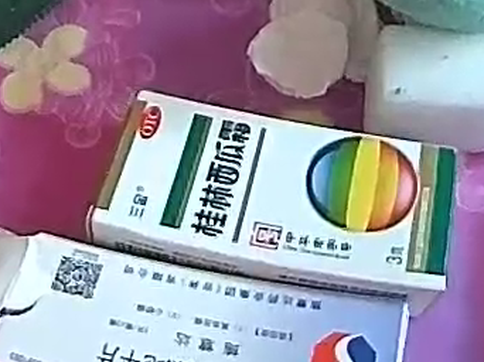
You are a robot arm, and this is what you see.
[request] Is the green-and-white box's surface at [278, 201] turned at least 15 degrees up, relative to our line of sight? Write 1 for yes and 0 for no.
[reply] 1
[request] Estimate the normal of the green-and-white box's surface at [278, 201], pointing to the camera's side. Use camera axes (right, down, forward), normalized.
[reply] x=0.08, y=-0.44, z=-0.90
